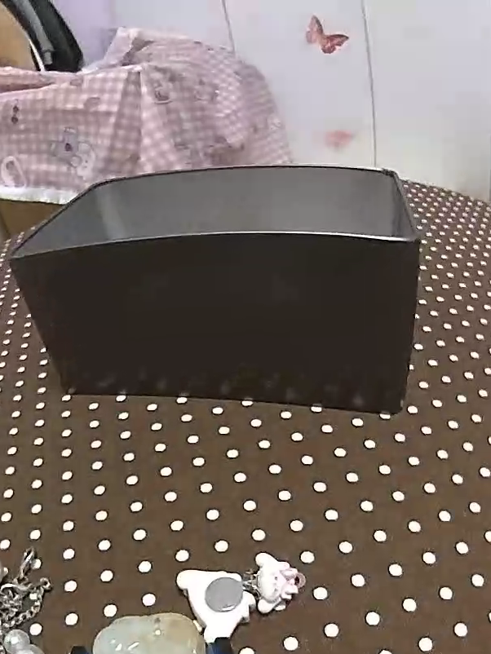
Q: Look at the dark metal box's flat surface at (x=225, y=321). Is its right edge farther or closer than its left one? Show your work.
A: Normal (right, down, forward): (-0.18, 0.54, -0.83)
Result: Closer
